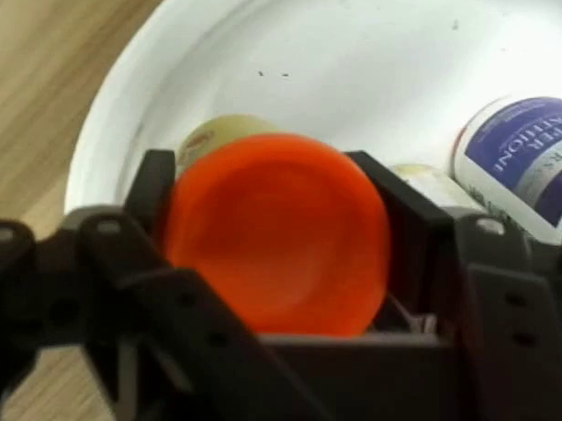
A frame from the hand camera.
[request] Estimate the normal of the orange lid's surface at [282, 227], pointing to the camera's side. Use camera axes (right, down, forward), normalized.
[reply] x=0.19, y=0.37, z=-0.91
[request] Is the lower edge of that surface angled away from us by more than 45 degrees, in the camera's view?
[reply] no
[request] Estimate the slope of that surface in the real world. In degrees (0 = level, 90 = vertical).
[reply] 8 degrees
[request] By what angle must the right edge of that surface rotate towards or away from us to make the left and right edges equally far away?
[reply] turn it 12 degrees towards us
